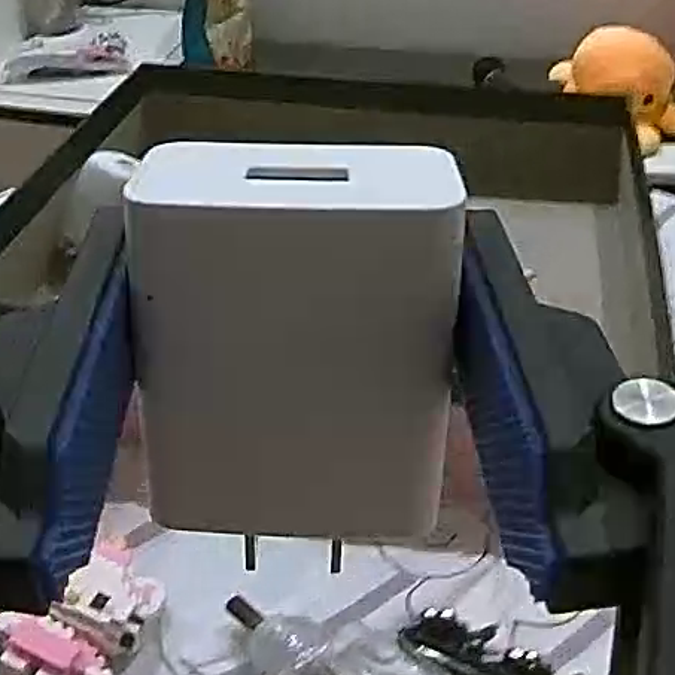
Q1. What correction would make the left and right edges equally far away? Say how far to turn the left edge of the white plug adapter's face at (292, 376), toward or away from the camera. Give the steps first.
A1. Normal (right, down, forward): x=-0.02, y=0.51, z=-0.86
Result: turn it toward the camera by 5°

